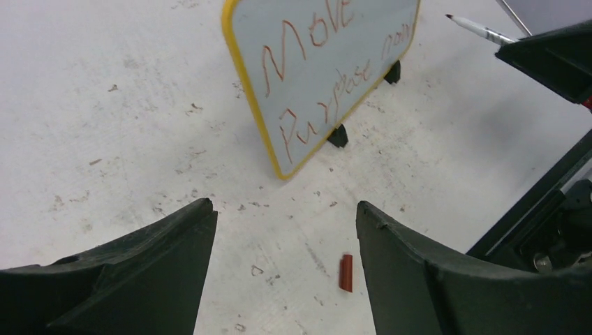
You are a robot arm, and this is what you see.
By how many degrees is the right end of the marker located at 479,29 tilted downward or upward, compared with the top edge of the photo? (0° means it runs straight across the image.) down by 24 deg
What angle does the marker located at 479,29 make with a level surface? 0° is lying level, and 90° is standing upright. 16 deg
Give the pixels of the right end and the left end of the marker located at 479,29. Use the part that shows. 514,45 and 446,14
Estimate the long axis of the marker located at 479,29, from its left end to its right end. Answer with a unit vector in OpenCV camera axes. [0.80, 0.54, -0.26]
